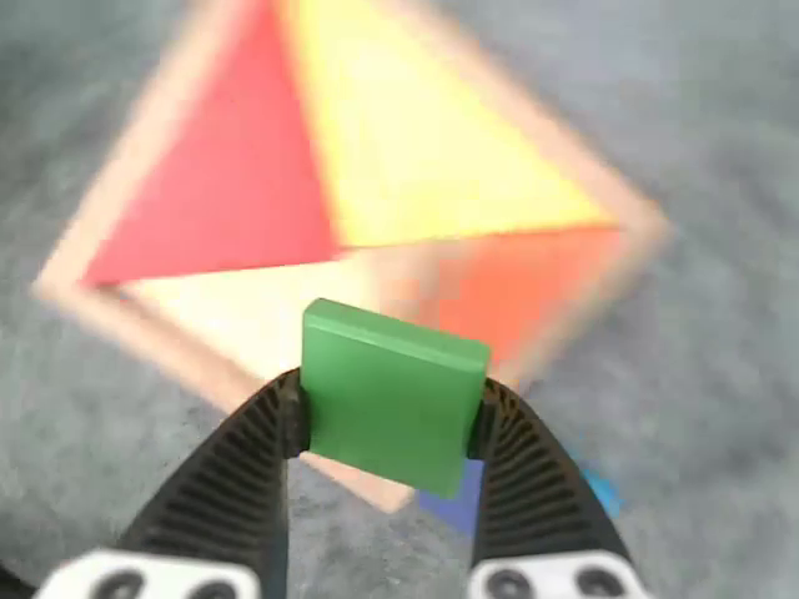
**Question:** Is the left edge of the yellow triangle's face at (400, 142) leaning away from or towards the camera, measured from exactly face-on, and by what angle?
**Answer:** away from the camera by 1 deg

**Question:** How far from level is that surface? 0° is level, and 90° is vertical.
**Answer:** 3 deg

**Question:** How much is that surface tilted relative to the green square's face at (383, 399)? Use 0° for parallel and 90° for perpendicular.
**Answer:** 14 deg

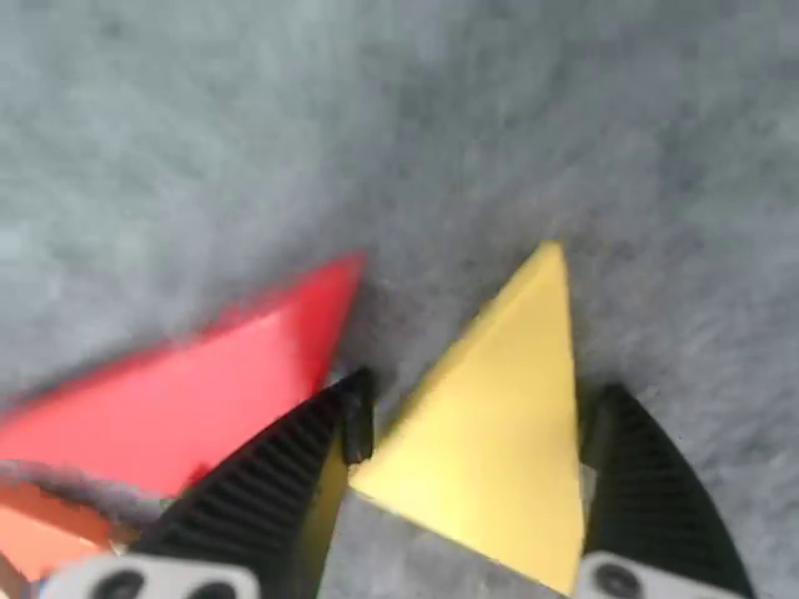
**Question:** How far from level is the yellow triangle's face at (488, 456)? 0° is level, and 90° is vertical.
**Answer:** 5 deg

